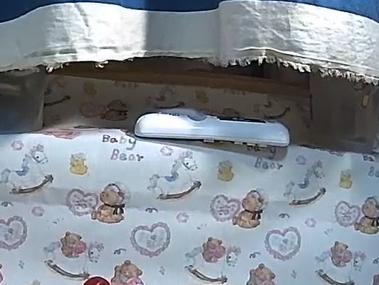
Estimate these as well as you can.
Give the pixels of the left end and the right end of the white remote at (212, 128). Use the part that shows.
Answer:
(134, 122) and (290, 136)
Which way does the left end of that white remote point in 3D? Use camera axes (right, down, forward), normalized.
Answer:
[-1.00, -0.07, -0.03]
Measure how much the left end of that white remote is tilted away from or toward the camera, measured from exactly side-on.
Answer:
5 degrees toward the camera.
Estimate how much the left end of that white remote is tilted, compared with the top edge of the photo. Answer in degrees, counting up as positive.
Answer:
5
